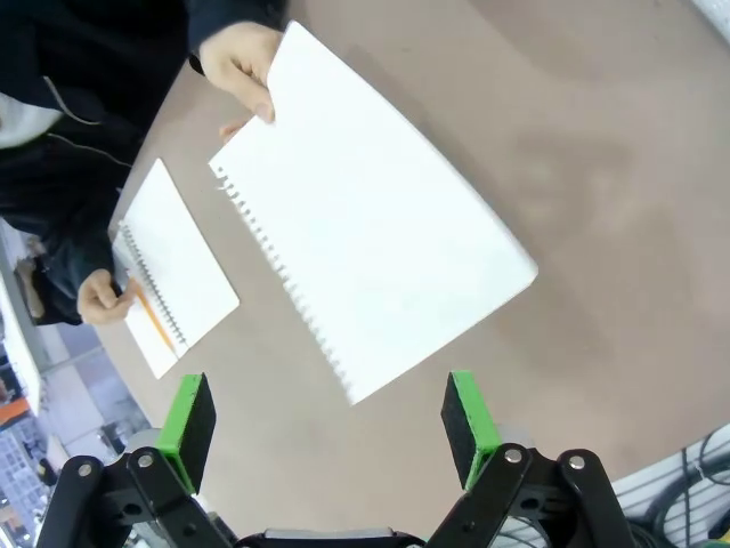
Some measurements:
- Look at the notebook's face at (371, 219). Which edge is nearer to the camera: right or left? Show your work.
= Normal (right, down, forward): (-0.58, 0.18, -0.80)
Result: Right
